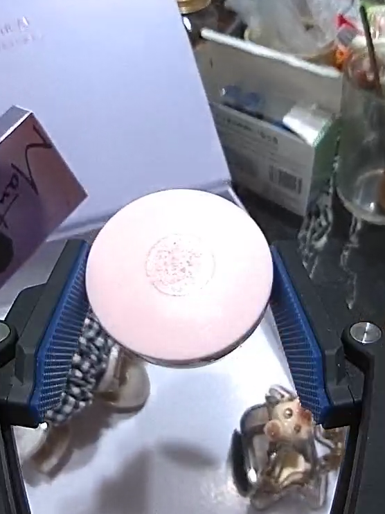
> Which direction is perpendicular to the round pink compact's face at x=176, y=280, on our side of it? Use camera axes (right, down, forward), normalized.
(-0.06, -0.37, -0.93)
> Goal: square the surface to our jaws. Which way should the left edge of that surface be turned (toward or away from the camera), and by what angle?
Turn it 5 degrees toward the camera
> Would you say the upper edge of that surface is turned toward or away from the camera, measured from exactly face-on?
Away
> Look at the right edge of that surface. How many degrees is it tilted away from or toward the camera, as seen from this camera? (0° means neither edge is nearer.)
6 degrees toward
